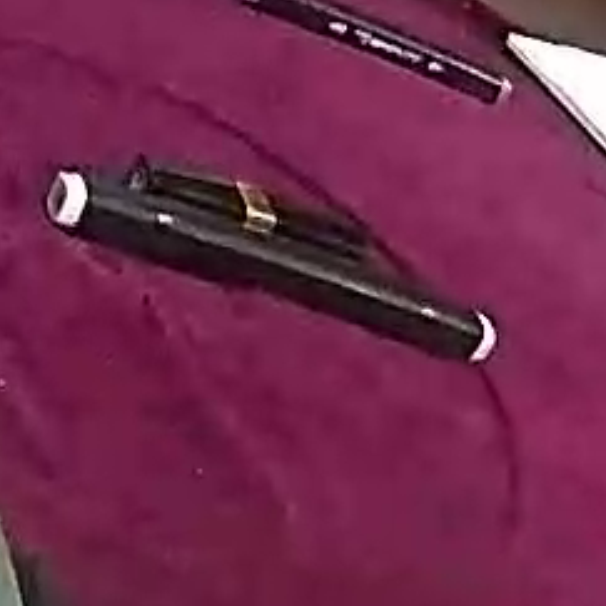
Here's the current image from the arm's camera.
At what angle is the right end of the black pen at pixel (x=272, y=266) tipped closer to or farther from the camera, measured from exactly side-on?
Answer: 31 degrees farther from the camera
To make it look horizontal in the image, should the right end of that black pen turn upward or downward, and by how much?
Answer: Turn it 18 degrees upward
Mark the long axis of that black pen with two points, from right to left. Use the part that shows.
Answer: (x=494, y=344) and (x=46, y=198)
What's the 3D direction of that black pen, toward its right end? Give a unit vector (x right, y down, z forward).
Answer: [0.82, 0.23, 0.52]
